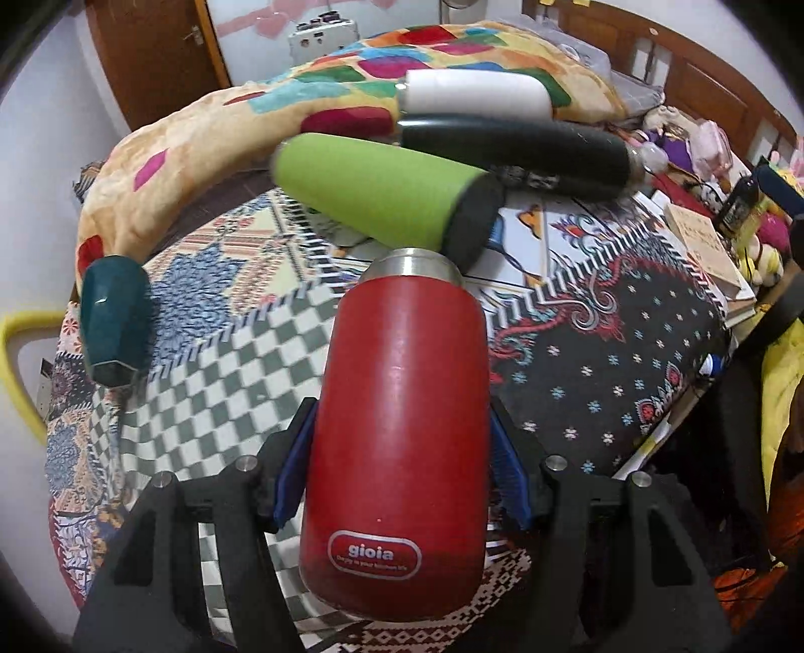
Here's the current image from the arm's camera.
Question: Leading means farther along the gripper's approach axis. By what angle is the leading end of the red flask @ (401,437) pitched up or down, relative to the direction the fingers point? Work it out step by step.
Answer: Ends: upper (410,249); lower (390,621)
Axis, lower to upper (right, down, forward): [0.05, -0.85, 0.52]
Fingers: [-0.01, -0.27, 0.96]
Result: 43 deg up.

